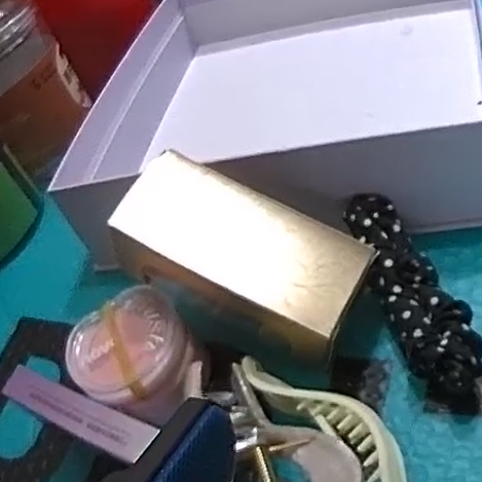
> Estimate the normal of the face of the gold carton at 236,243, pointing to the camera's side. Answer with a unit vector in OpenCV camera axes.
[-0.03, -0.46, -0.89]
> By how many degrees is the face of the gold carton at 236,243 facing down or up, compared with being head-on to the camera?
up by 27 deg
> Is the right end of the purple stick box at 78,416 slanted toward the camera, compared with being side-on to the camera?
yes
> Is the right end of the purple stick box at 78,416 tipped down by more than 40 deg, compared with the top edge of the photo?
no
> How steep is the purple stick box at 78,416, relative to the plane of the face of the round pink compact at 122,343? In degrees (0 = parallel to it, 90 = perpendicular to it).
1 deg
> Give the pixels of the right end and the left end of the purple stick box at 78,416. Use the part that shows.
150,453 and 7,375
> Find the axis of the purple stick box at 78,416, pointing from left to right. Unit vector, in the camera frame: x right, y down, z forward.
[0.79, 0.15, -0.60]
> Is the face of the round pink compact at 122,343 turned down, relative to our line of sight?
no
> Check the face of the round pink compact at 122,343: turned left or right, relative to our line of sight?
left
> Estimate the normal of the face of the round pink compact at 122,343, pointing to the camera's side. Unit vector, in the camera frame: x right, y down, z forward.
[-0.35, -0.66, -0.67]
